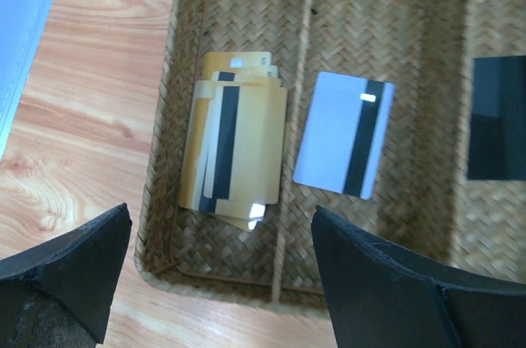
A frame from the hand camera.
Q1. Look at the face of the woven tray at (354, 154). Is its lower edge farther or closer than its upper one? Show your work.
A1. Normal (right, down, forward): (-0.06, -0.14, -0.99)
Result: closer

